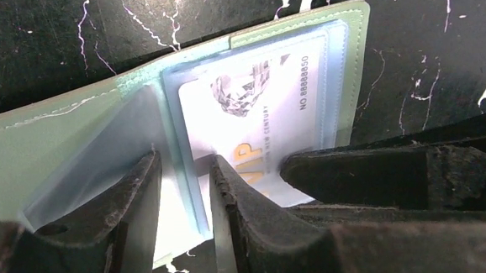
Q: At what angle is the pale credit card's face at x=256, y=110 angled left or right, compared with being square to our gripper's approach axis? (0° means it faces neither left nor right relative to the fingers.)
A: 20° right
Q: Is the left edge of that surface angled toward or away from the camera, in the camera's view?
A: toward the camera
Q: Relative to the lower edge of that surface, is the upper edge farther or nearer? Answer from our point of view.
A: nearer
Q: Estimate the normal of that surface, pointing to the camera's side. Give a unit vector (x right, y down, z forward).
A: [0.45, 0.52, -0.73]
